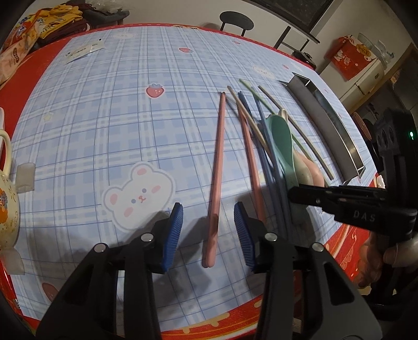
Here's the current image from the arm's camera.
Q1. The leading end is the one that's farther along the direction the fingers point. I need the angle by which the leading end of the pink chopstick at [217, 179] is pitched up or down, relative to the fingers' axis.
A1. 47° up

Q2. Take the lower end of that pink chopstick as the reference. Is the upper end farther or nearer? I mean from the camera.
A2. Farther

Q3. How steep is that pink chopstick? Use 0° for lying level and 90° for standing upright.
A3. 0°

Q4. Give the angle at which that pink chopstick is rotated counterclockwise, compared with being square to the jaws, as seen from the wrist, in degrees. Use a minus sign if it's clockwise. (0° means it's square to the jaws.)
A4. -7

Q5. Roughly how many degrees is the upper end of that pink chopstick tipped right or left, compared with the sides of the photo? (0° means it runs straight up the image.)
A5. 4° right

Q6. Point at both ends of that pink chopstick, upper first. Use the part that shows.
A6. [223, 92] and [209, 267]

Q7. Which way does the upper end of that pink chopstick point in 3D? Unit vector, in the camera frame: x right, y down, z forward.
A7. (0.09, -0.89, 0.45)

